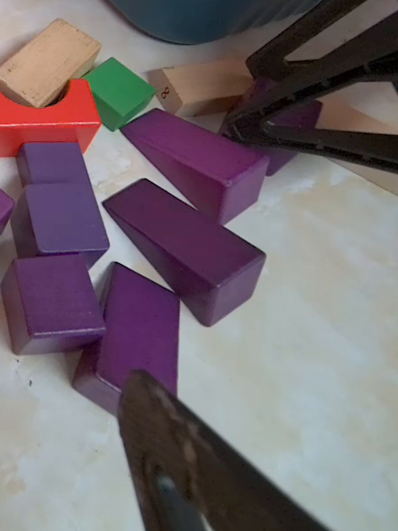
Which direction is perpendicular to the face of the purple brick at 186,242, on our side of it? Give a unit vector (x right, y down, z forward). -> (0.07, -0.53, -0.84)
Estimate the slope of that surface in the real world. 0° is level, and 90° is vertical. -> 25°.
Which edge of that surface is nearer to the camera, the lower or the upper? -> The lower edge.
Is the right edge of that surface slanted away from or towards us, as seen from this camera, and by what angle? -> 4° away from us.
